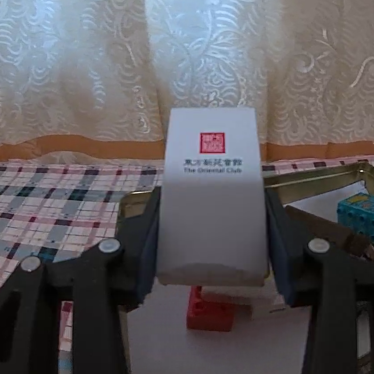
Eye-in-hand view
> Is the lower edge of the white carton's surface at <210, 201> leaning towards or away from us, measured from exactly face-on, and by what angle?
20 degrees towards
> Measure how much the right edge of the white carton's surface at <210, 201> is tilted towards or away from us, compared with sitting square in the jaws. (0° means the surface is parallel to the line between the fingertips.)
0 degrees
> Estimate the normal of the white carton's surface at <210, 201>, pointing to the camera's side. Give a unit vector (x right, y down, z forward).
x=-0.07, y=-0.40, z=-0.91
